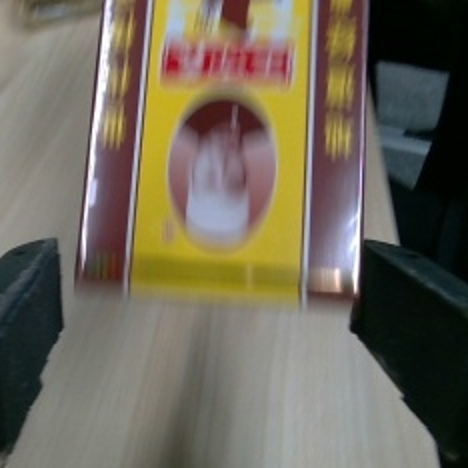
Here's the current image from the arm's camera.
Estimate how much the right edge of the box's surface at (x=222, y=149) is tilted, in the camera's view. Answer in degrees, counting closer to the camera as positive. -3
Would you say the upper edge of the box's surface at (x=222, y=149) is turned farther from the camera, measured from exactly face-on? yep
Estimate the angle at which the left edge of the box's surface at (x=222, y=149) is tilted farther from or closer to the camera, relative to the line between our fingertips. farther from the camera by 3 degrees
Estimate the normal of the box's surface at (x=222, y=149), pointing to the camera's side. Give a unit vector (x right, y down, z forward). (0.09, -0.11, -0.99)
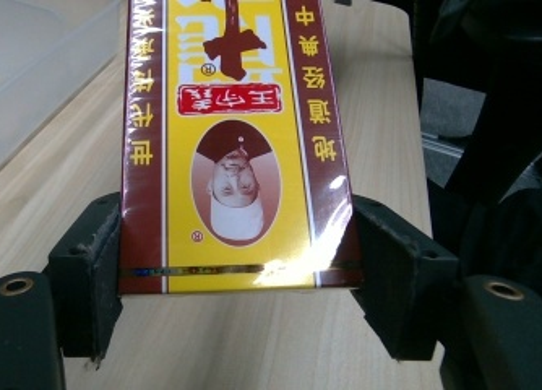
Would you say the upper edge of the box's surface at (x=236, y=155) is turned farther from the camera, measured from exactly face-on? yep
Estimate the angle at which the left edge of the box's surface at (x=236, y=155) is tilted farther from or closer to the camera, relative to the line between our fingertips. 0 degrees
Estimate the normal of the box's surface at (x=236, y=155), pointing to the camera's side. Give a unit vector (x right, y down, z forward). (0.18, -0.27, -0.95)
